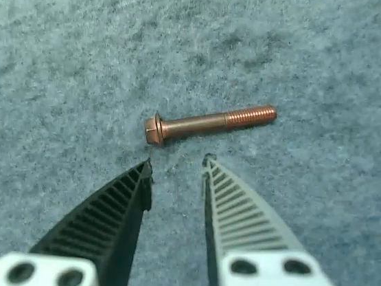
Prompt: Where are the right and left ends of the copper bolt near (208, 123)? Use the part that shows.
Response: (277, 112) and (145, 133)

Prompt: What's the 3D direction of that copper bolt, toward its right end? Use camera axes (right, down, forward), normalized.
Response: [0.98, -0.16, 0.10]

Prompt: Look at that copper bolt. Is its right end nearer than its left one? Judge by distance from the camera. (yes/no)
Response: No

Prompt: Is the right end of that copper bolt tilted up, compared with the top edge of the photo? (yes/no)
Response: Yes

